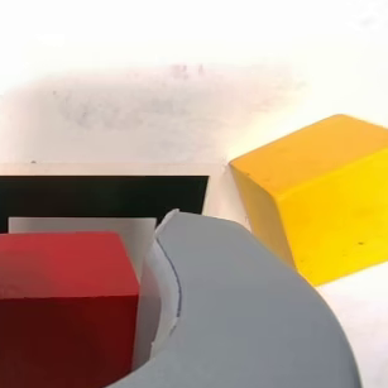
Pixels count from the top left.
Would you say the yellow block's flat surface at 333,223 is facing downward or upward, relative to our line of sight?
Downward
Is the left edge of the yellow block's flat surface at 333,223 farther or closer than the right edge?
Closer
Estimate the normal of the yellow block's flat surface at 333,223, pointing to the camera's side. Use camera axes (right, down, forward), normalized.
[0.29, 0.31, -0.91]
